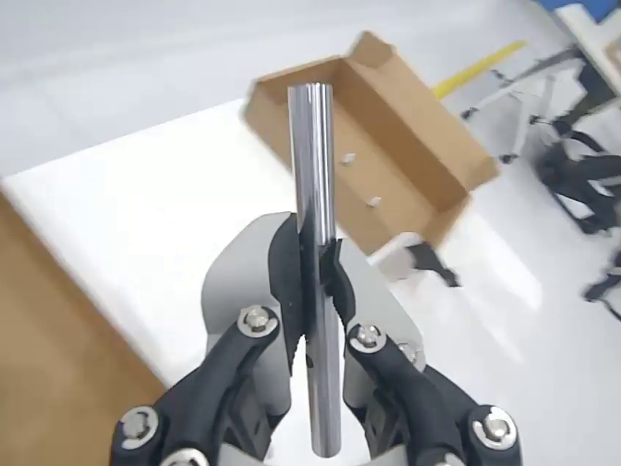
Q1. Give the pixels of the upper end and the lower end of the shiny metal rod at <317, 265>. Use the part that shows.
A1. <309, 83> and <325, 456>

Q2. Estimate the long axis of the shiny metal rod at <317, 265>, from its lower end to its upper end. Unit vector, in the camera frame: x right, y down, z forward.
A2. (-0.05, -0.98, -0.21)

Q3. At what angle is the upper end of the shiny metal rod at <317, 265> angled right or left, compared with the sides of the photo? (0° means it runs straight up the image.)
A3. Left by 3 degrees

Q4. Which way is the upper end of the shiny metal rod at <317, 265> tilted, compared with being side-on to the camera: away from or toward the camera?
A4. Toward

